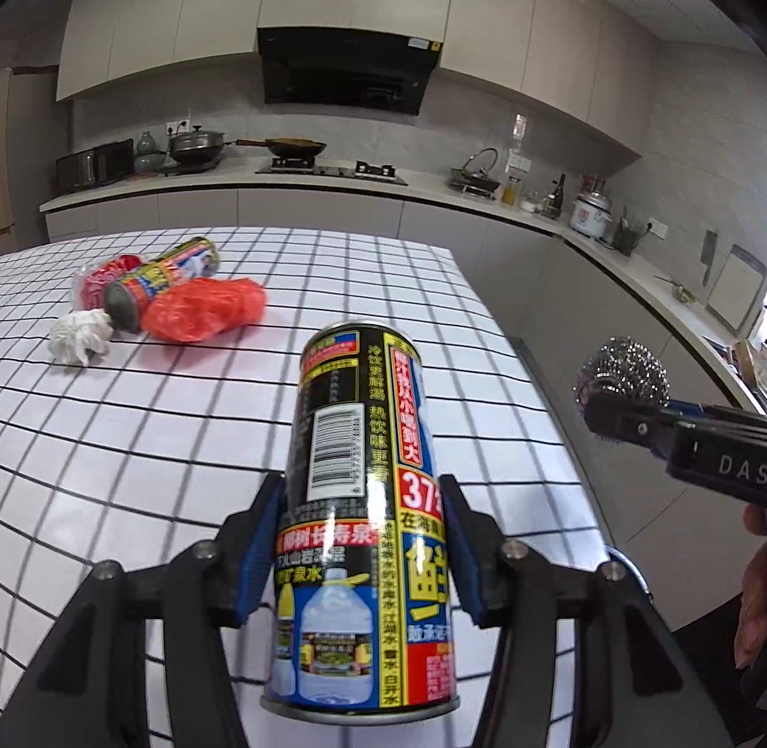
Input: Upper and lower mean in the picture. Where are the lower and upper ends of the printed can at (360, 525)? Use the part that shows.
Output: (359, 724) and (360, 321)
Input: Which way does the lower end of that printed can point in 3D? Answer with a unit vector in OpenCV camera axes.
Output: (0.04, 0.73, -0.68)
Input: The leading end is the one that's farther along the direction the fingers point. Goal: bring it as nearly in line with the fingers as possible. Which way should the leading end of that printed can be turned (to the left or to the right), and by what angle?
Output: turn it to the left by 1°
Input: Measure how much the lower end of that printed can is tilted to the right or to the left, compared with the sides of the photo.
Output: 0°
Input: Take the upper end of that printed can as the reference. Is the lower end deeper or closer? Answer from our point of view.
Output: closer
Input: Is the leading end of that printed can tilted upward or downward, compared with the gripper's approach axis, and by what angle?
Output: upward by 35°
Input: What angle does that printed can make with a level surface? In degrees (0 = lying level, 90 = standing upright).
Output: 8°
